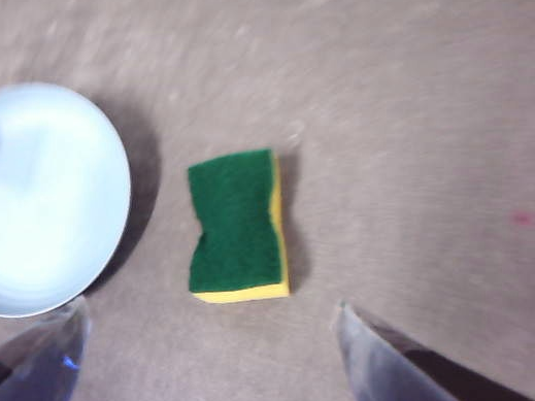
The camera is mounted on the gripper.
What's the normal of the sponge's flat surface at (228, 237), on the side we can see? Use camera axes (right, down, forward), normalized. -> [-0.32, -0.31, -0.89]
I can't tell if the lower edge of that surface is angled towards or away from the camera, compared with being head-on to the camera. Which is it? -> Towards the camera
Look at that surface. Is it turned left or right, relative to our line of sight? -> Left
